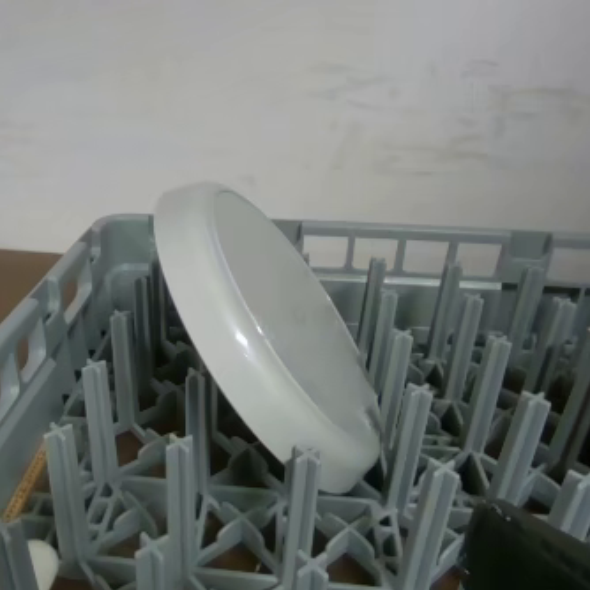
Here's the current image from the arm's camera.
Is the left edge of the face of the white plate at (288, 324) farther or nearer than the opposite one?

Nearer.

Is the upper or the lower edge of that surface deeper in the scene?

The upper edge.

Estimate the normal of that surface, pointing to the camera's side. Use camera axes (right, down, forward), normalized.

x=0.83, y=-0.50, z=-0.25

